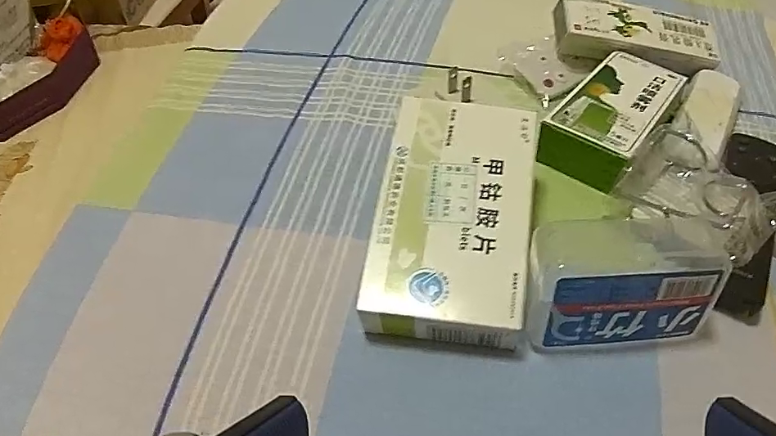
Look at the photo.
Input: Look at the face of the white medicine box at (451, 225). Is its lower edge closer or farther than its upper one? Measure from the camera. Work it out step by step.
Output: Normal (right, down, forward): [-0.05, -0.53, -0.85]
Result: Closer
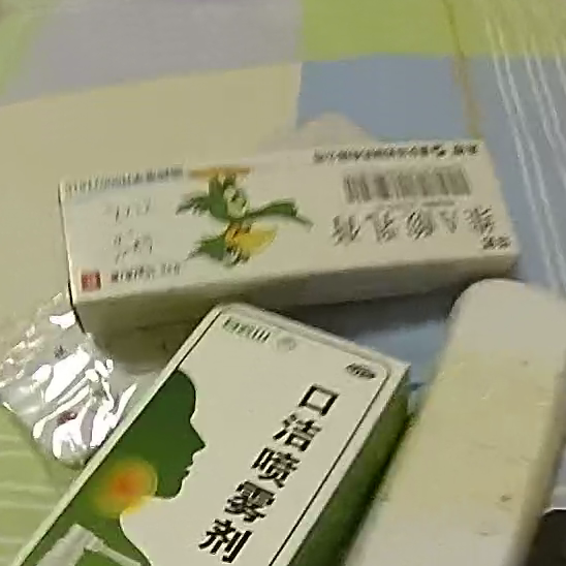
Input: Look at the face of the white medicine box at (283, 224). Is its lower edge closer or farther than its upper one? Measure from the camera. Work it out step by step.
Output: Normal (right, down, forward): [0.11, -0.40, -0.91]
Result: Closer
